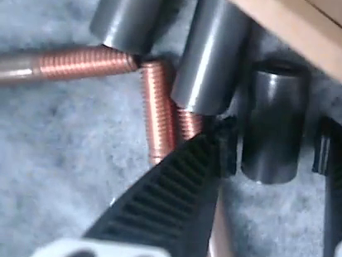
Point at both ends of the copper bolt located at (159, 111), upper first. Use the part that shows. (155, 61) and (163, 163)
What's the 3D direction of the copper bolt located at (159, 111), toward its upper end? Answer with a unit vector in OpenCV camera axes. (-0.09, -0.96, -0.26)
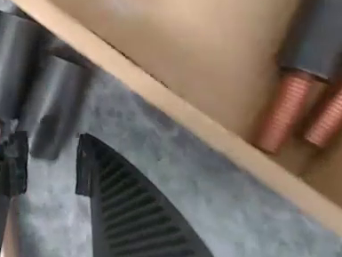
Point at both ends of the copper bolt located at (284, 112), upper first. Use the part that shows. (302, 71) and (266, 151)
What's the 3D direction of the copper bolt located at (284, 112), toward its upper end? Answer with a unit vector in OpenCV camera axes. (0.42, -0.91, 0.01)
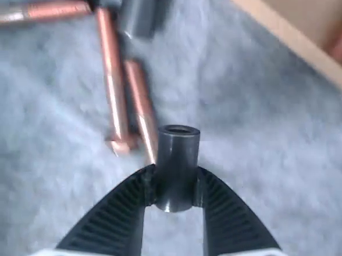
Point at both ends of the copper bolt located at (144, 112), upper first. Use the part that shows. (132, 59) and (155, 163)
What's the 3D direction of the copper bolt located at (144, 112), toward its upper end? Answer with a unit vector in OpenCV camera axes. (-0.18, -0.94, -0.28)
